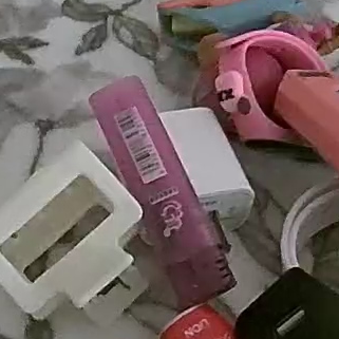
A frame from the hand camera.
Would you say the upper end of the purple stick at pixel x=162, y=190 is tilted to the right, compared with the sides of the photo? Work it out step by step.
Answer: Ends: upper x=108, y=84; lower x=213, y=298
Result: No
